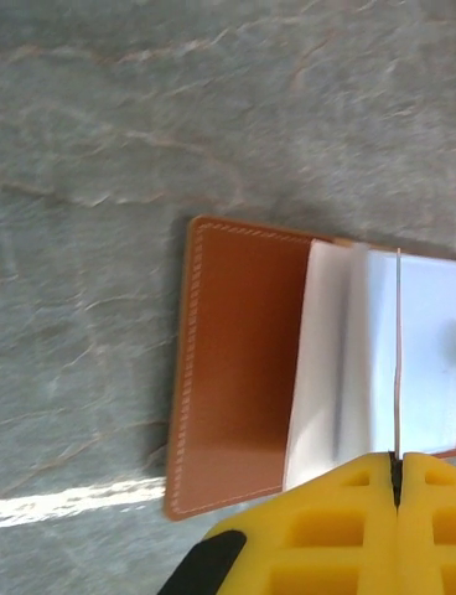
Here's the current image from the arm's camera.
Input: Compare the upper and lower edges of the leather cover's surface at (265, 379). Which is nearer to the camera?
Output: The upper edge.
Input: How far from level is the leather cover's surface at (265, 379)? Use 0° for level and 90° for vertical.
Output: 1°.
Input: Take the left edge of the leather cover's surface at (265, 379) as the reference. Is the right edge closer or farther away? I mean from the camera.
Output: Farther away.
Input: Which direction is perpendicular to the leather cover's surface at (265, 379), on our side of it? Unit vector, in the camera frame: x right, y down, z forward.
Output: [0.33, 0.15, -0.93]
